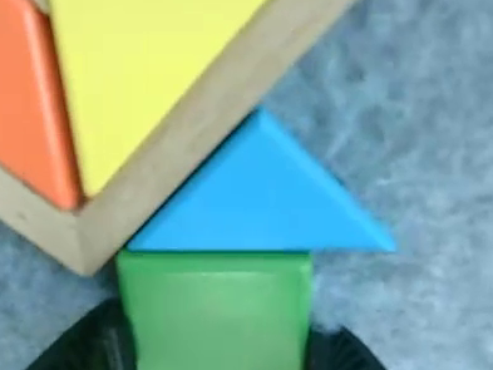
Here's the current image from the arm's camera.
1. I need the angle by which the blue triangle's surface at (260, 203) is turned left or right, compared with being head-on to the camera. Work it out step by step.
Normal (right, down, forward): [-0.02, 0.41, -0.91]
Result: 0 degrees
